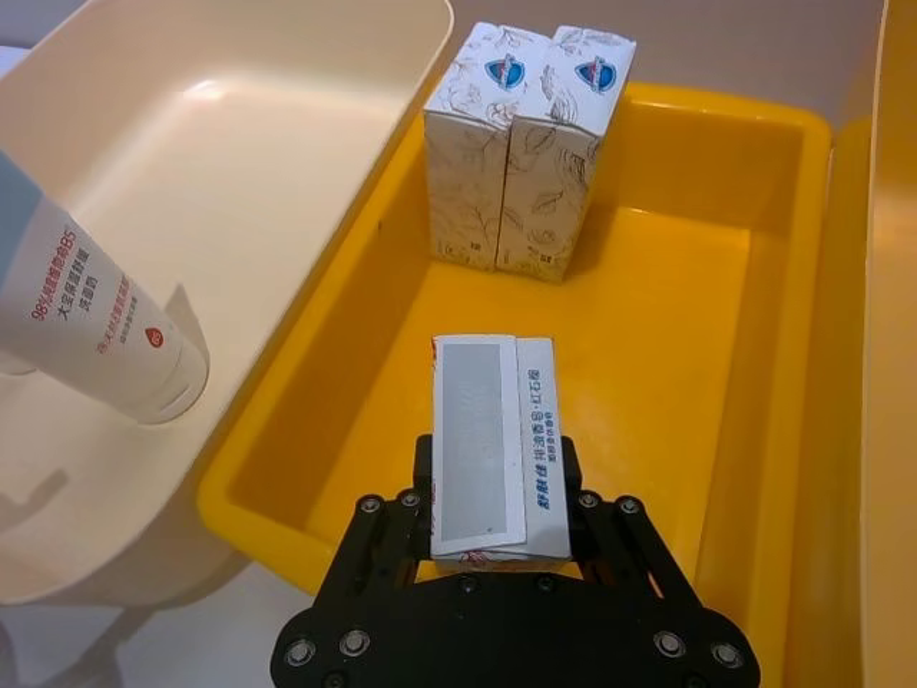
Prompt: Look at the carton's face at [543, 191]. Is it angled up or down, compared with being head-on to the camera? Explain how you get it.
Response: Normal (right, down, forward): x=-0.34, y=0.83, z=-0.44
Result: down

